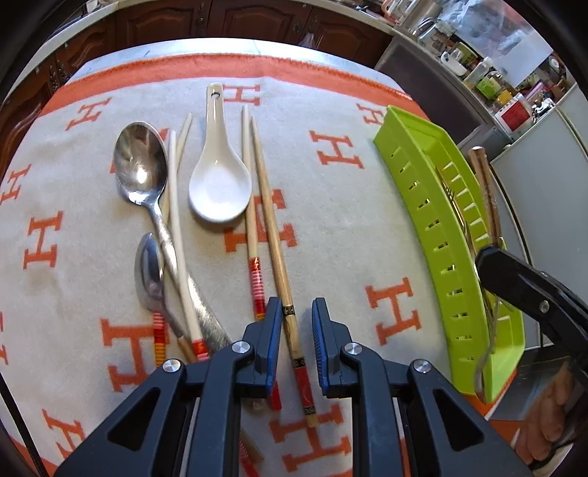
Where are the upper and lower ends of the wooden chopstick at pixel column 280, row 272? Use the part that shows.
column 253, row 116 and column 313, row 427
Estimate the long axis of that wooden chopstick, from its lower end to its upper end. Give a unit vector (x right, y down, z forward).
(-0.20, -0.92, 0.33)
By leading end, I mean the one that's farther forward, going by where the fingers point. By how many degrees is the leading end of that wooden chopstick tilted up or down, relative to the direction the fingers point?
up by 57°
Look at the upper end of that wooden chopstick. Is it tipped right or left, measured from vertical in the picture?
left
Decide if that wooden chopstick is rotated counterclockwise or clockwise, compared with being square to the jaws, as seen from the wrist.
counterclockwise
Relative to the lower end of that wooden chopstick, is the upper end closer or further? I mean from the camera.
further
